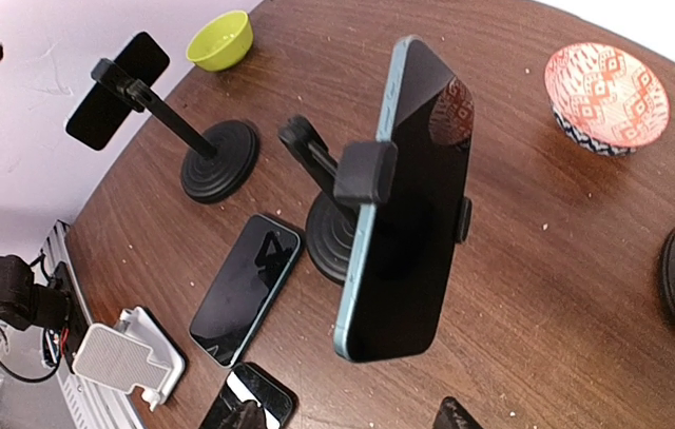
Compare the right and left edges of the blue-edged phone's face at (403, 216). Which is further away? Right.
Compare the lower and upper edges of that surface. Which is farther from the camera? Lower.
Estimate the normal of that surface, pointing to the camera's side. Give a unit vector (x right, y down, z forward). [0.68, 0.08, -0.73]
